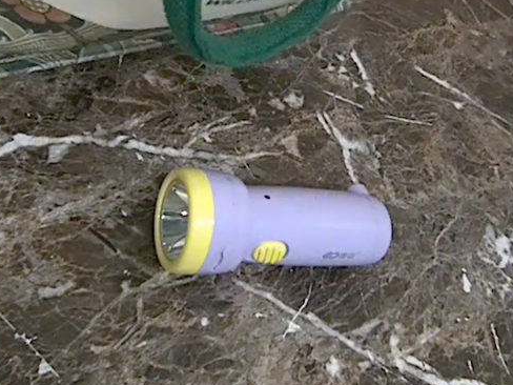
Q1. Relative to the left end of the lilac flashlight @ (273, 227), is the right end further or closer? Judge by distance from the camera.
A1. Further

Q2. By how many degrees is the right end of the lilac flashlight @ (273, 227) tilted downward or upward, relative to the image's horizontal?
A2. 2° down

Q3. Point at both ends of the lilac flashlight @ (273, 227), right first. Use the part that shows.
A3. (390, 232) and (154, 223)

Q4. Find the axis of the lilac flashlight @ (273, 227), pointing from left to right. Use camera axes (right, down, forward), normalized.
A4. x=0.84, y=0.06, z=0.53

